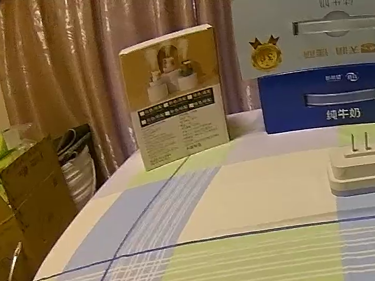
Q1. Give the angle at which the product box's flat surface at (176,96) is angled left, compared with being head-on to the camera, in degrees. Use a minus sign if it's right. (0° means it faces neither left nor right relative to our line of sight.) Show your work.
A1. Normal (right, down, forward): x=0.07, y=0.22, z=-0.97
Result: -2

